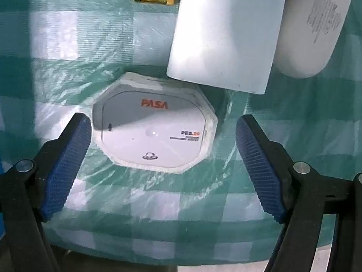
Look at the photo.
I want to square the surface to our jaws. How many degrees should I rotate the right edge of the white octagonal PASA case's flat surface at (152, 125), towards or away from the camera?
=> turn it 3° away from the camera
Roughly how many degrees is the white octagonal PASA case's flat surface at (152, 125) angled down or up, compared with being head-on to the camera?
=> 25° down
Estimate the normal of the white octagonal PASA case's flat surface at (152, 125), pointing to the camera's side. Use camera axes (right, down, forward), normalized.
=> (0.01, 0.46, -0.89)
